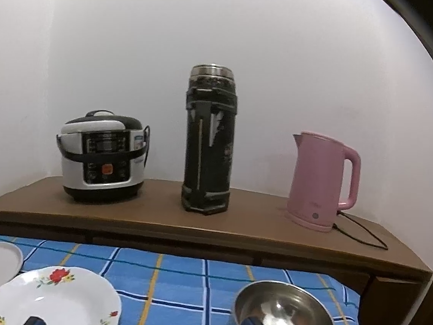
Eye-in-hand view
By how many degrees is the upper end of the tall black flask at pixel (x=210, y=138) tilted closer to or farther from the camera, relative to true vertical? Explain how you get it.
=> Ends: upper (x=211, y=64); lower (x=204, y=214)
Axis, lower to upper (right, down, forward): [0.10, -0.99, -0.09]
Up: [0.13, -0.99, -0.11]
Result: 1 deg farther
